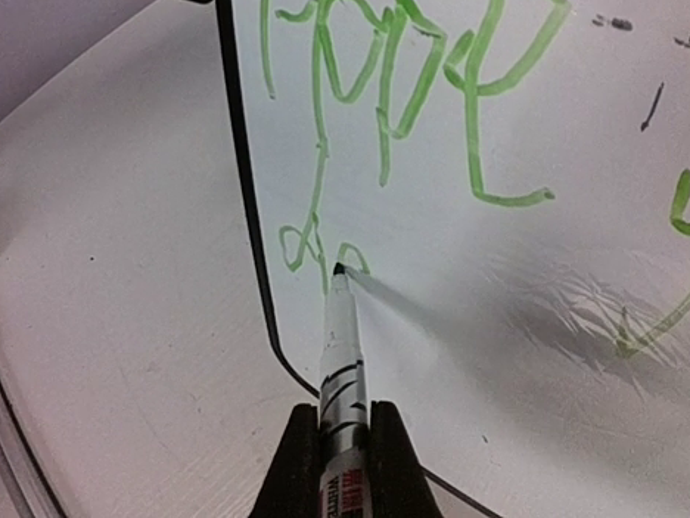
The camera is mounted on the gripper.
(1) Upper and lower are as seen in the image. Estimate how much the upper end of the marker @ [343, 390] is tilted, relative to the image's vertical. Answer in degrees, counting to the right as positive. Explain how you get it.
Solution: Ends: upper [341, 263]; lower [345, 517]
Result: -1
